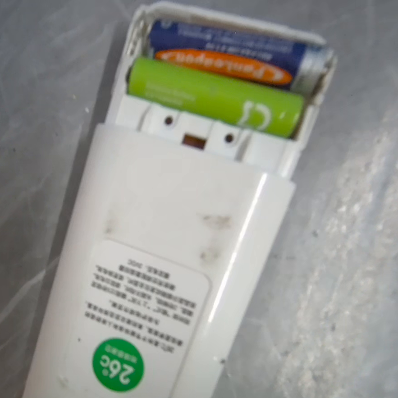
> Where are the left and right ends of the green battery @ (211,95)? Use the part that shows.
(129,73) and (299,120)
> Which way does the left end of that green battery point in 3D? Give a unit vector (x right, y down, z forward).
(-0.95, -0.33, -0.01)
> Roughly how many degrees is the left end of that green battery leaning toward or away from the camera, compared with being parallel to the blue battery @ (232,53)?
1° toward
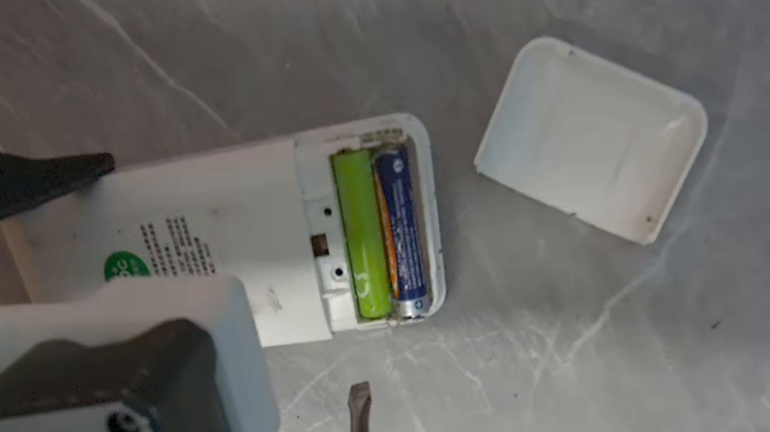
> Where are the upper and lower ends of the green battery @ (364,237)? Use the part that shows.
(349,150) and (379,318)
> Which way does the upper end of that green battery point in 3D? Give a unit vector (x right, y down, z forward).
(-0.19, -0.98, -0.10)
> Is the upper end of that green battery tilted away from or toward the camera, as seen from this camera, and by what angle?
7° toward
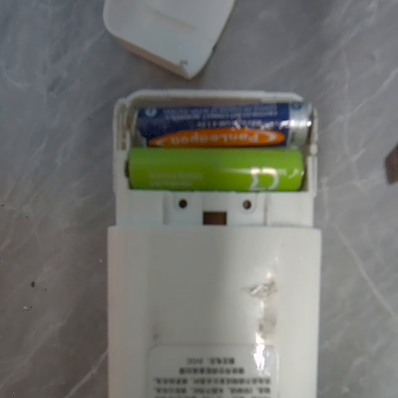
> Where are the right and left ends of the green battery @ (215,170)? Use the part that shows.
(304,171) and (127,168)
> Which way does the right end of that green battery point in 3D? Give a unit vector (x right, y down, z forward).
(0.99, 0.01, -0.10)
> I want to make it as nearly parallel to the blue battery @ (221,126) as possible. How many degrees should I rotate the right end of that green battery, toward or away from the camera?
turn it 1° away from the camera
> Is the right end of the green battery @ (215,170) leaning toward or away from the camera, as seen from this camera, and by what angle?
3° toward
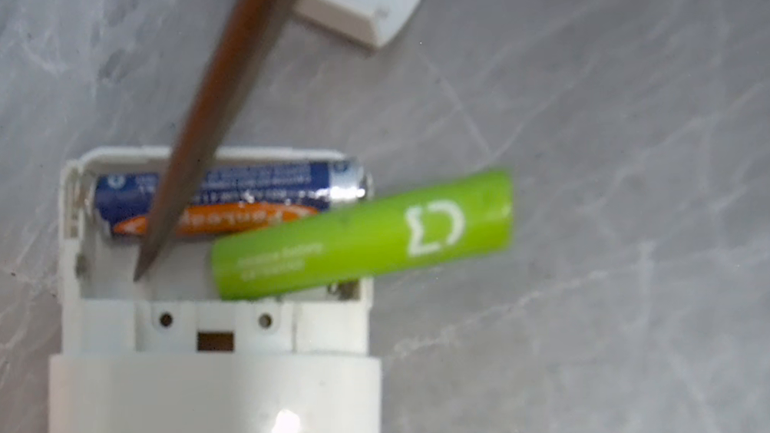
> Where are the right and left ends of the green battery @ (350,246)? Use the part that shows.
(512,218) and (211,270)
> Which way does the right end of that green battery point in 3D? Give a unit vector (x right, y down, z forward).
(0.98, -0.11, 0.14)
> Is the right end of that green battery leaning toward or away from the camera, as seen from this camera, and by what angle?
5° away
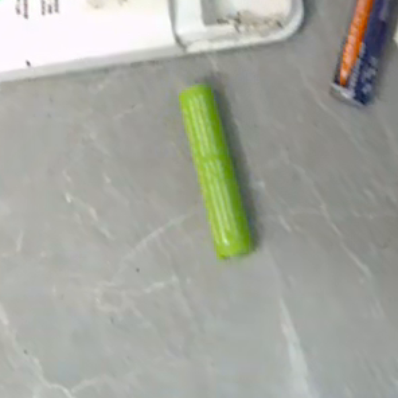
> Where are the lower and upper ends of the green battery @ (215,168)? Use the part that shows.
(237,257) and (193,84)
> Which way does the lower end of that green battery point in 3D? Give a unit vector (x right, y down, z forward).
(0.24, 0.96, -0.14)
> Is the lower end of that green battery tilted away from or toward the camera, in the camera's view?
toward
